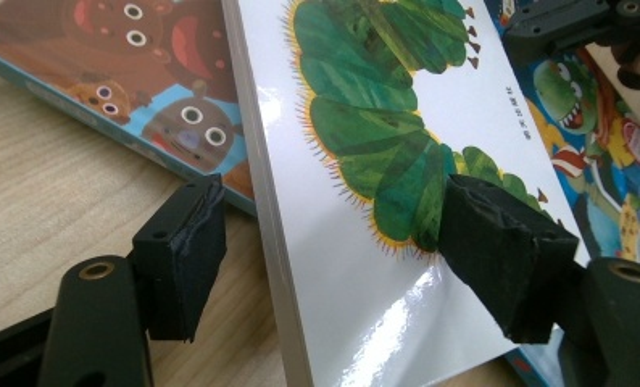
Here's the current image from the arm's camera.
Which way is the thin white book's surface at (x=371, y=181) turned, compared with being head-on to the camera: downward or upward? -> upward
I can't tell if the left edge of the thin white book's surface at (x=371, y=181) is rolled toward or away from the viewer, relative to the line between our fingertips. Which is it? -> toward the viewer
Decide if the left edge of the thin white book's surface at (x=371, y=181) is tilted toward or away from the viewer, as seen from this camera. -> toward the viewer
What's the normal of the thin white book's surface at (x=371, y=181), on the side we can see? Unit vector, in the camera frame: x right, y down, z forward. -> x=0.44, y=-0.31, z=-0.84
